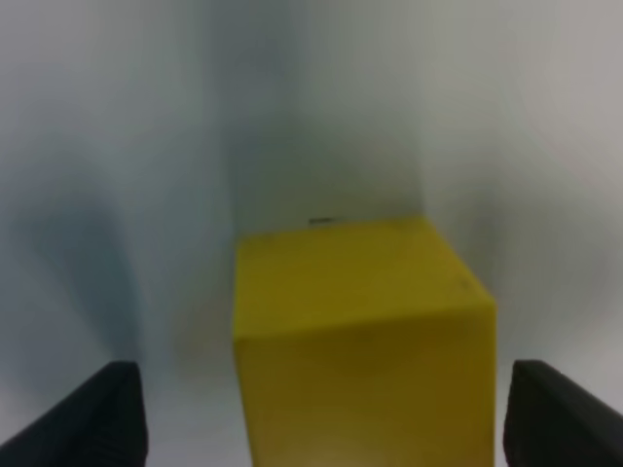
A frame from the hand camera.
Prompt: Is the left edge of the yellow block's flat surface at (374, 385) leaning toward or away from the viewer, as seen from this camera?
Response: Toward

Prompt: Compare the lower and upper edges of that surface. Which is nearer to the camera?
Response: Upper

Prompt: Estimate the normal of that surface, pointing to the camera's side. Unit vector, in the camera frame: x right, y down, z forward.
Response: (0.08, 0.33, -0.94)

